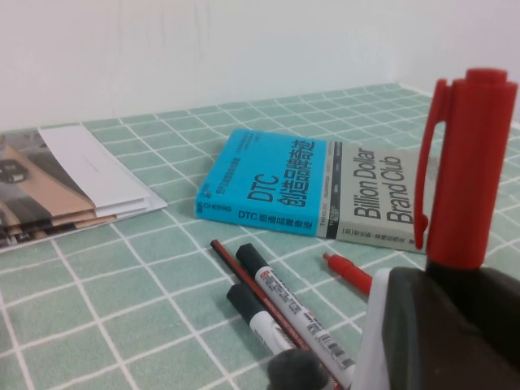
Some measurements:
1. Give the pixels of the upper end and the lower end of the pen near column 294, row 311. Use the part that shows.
column 240, row 247 and column 354, row 382
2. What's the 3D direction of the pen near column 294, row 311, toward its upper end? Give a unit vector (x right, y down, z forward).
(-0.49, -0.46, 0.74)
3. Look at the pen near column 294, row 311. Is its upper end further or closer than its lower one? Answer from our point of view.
further
